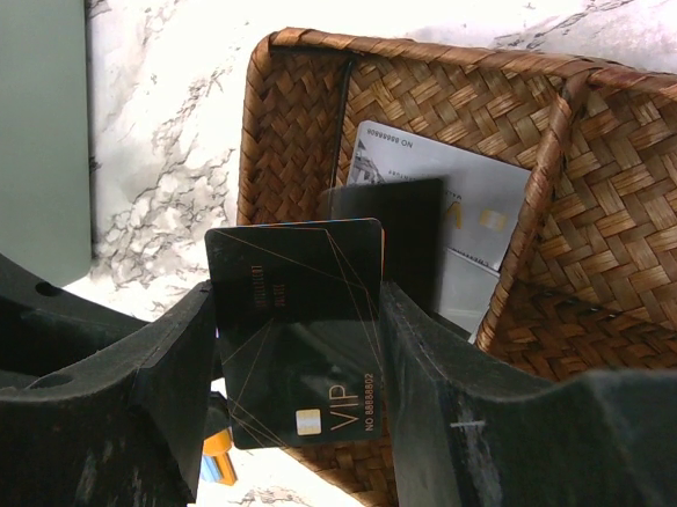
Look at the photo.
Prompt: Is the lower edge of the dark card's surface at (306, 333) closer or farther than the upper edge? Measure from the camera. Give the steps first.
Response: Normal (right, down, forward): x=0.09, y=0.30, z=-0.95
Result: farther

